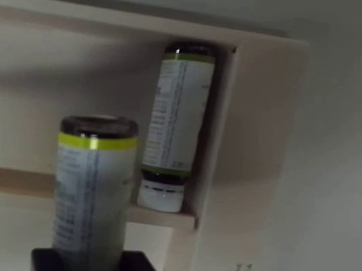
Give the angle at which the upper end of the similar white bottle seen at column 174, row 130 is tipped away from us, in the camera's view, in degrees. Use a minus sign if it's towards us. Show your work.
Ends: upper column 194, row 42; lower column 156, row 210
Axis, lower to upper (right, down, forward): [0.19, -0.98, 0.00]
Result: 0
